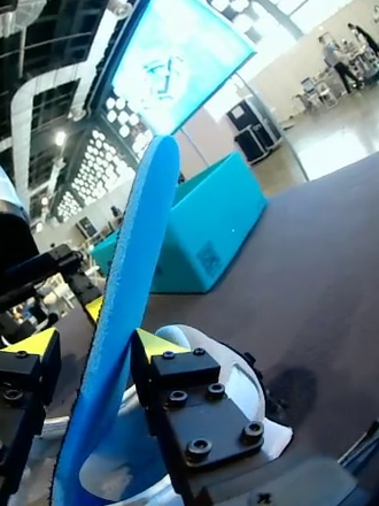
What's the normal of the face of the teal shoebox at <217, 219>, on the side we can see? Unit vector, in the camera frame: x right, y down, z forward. [0.65, -0.14, -0.75]
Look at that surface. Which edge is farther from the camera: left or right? Right.
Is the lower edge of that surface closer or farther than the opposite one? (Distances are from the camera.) Closer.
